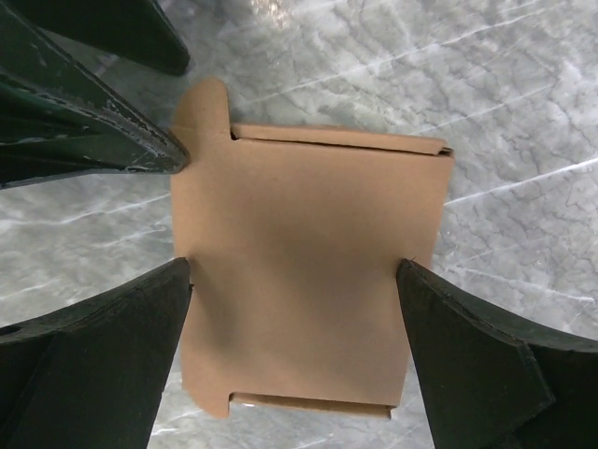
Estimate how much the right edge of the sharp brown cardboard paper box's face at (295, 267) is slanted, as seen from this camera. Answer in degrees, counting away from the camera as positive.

-3

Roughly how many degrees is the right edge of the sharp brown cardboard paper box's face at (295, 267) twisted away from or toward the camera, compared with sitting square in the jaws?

0°

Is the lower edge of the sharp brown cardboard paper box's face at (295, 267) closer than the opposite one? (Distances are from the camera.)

nope

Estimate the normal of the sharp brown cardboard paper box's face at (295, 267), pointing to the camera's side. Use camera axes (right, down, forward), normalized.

(-0.03, 0.34, -0.94)

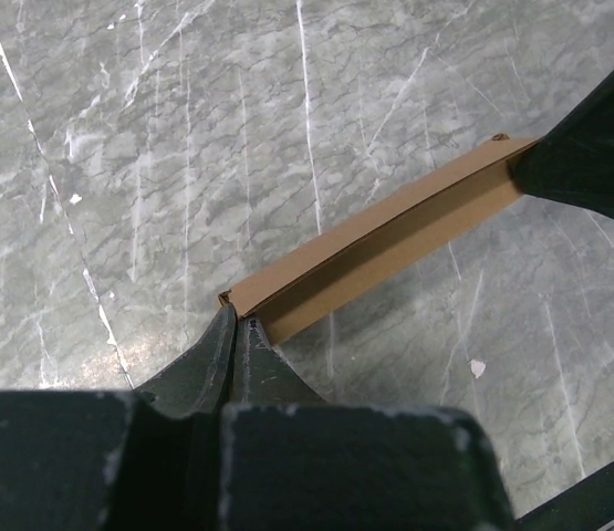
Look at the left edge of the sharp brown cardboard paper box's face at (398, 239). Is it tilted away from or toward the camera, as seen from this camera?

toward the camera

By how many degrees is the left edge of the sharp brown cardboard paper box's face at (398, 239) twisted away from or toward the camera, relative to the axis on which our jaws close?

16° toward the camera

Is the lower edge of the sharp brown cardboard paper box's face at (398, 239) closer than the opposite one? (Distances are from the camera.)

nope

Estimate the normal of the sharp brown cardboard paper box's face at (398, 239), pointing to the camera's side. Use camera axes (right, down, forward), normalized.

(0.37, 0.22, -0.90)

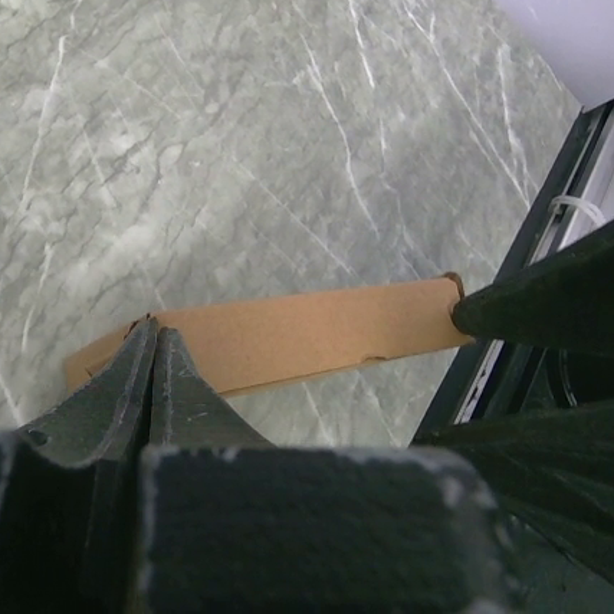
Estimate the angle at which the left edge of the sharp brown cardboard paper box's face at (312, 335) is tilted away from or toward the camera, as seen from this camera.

36° toward the camera

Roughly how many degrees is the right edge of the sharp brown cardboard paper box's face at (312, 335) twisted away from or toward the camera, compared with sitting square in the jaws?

22° away from the camera

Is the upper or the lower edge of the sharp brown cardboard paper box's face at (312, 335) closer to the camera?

the lower edge

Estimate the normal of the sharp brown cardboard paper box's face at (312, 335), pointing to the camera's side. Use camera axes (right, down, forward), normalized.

(0.54, -0.40, -0.74)

